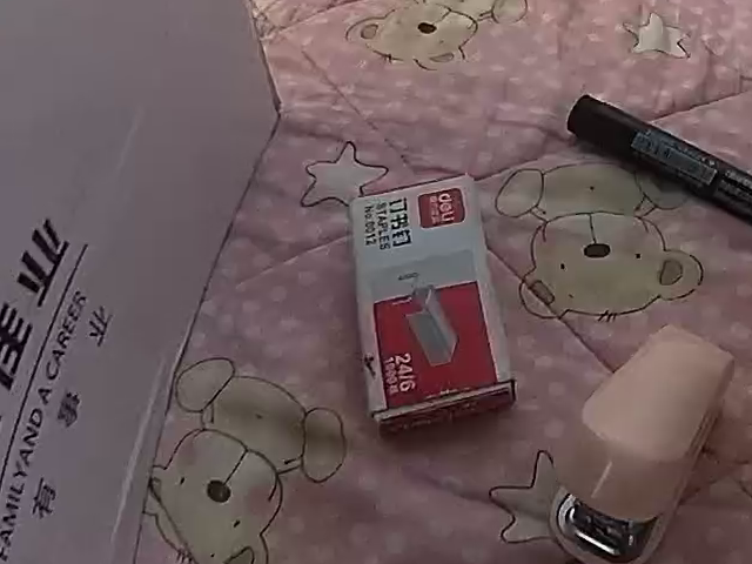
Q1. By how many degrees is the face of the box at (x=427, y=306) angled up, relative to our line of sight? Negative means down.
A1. 31

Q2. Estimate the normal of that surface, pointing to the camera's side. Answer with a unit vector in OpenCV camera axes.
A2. x=-0.21, y=-0.53, z=-0.82

